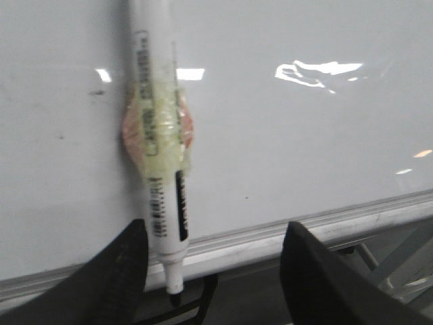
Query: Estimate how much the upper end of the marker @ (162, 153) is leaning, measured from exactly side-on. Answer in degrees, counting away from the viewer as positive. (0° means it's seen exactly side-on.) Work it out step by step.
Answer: Ends: upper (150, 0); lower (173, 305)
Axis, lower to upper (right, down, forward): x=-0.06, y=-0.99, z=-0.10
Result: -4
